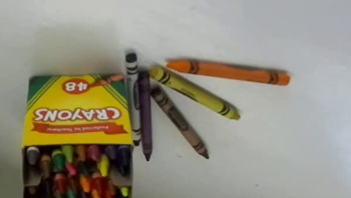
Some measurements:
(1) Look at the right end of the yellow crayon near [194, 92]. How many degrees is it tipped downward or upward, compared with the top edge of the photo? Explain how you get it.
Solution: Ends: right [240, 117]; left [150, 68]
Result: 28° downward
